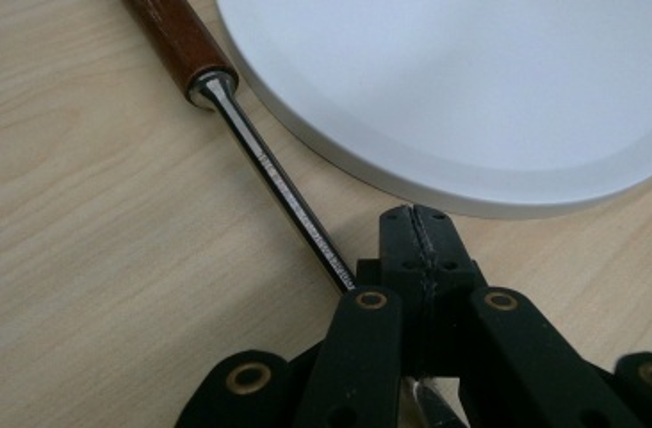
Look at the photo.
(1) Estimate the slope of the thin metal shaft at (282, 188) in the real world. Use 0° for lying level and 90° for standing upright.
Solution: 2 deg
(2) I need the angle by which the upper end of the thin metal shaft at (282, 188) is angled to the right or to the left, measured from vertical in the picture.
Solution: Left by 34 deg
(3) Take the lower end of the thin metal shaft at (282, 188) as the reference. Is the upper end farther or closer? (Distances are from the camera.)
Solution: Farther
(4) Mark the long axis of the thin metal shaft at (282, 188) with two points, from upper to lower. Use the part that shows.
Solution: (205, 74) and (351, 289)
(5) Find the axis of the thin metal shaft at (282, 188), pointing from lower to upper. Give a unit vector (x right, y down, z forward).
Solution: (-0.55, -0.80, 0.22)
